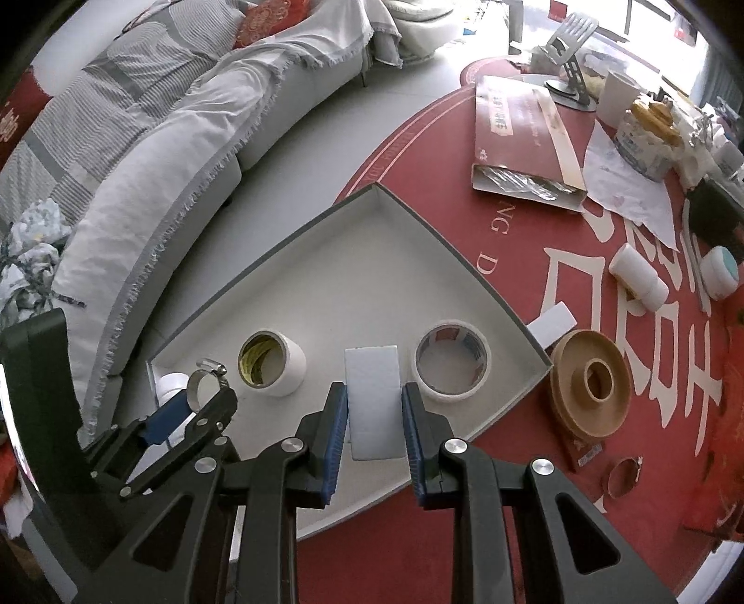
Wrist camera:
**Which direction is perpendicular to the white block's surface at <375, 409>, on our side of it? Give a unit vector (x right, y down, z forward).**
x=-0.01, y=-0.30, z=-0.95

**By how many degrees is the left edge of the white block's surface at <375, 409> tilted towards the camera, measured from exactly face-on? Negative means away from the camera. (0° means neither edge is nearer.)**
0

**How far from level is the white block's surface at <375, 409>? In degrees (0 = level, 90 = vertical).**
11 deg

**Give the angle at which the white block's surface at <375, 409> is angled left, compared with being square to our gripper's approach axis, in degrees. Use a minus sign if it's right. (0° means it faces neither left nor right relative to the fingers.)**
0

